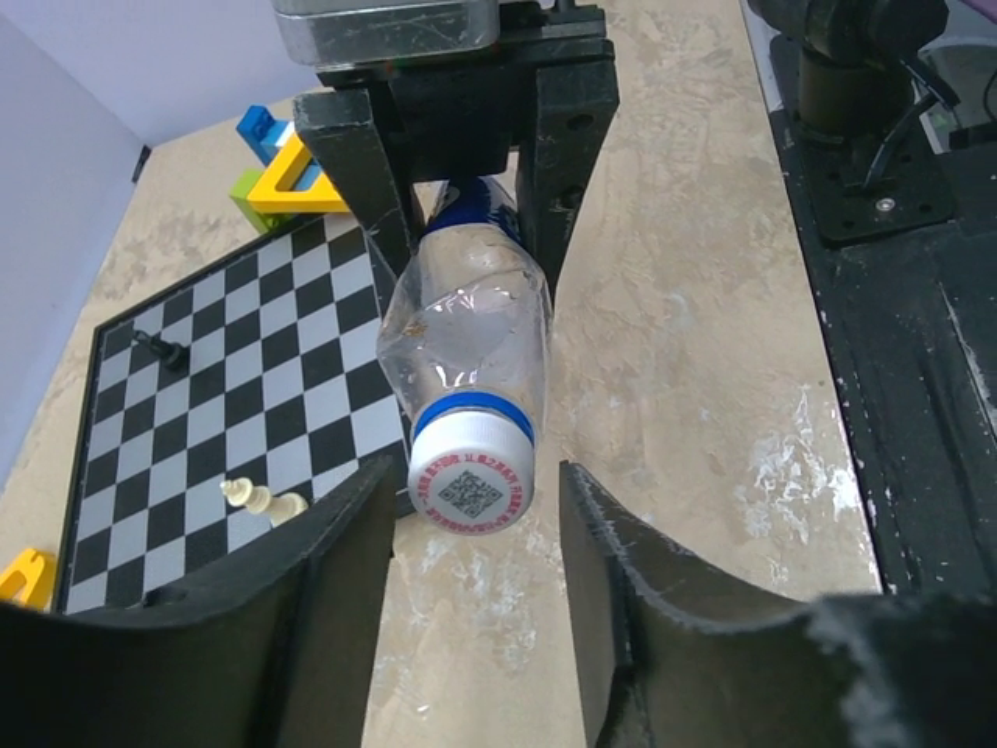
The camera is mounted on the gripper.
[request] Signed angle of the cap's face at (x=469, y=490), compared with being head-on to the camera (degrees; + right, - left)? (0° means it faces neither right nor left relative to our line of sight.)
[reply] -6
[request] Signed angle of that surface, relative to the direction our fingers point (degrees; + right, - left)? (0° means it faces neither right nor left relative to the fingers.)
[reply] -2
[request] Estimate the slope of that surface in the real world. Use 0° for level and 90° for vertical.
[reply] 62°
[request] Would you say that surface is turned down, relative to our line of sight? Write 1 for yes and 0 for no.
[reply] 1
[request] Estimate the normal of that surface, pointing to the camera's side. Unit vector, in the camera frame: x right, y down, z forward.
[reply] x=-0.04, y=0.51, z=-0.86
